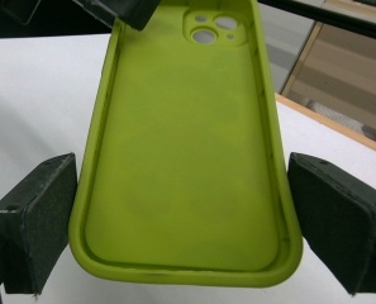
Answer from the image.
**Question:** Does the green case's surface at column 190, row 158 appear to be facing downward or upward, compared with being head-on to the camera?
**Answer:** up

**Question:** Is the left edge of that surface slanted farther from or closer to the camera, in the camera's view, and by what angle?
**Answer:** closer by 5°

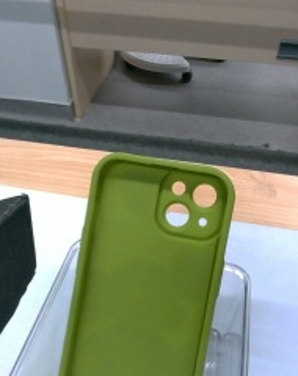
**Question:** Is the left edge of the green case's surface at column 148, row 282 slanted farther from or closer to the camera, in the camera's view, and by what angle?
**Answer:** farther by 5°

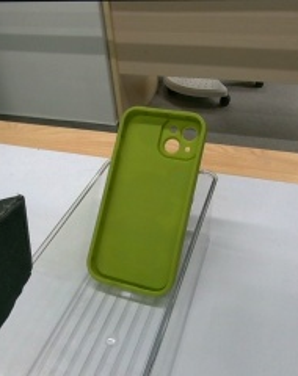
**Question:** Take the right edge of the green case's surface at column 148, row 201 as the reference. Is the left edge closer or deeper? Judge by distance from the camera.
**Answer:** deeper

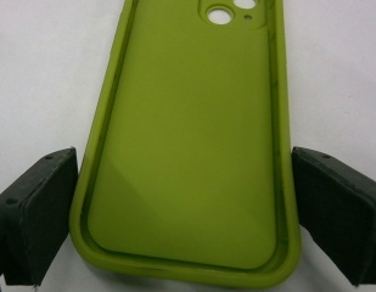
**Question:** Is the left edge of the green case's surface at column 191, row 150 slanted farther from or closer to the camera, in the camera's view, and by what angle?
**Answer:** closer by 4°

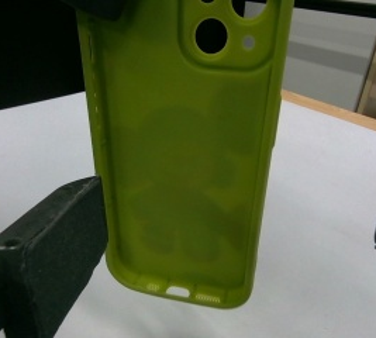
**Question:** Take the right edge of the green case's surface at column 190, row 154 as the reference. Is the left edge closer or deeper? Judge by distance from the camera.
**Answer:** deeper

